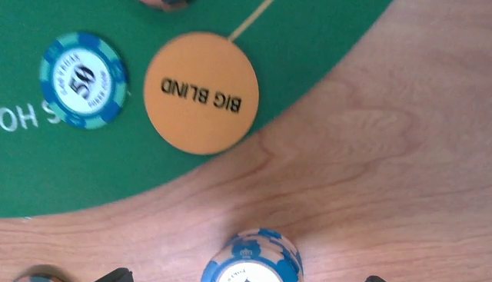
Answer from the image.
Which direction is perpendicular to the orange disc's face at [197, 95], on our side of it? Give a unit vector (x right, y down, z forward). x=-0.14, y=0.05, z=-0.99
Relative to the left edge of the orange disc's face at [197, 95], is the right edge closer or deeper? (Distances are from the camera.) Closer
